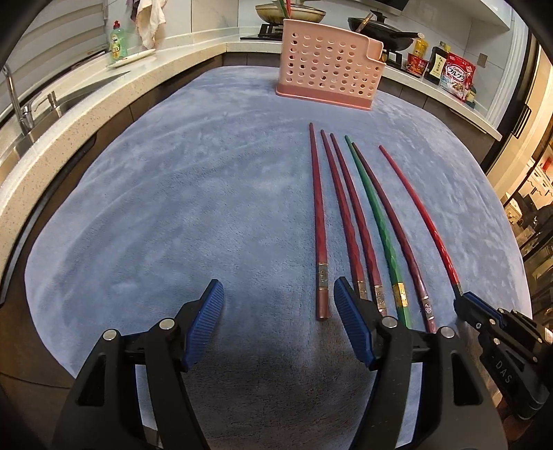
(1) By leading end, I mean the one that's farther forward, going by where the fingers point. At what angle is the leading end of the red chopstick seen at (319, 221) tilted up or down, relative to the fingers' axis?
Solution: 39° up
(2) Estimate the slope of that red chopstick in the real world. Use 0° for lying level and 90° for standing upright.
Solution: 0°
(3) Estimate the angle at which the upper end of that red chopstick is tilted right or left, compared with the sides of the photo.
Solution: 3° left
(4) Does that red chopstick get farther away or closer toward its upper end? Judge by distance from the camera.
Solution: farther away
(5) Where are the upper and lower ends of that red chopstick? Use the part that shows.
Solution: (310, 123) and (322, 320)
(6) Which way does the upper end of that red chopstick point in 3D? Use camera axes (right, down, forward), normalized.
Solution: [0.07, -0.81, 0.58]
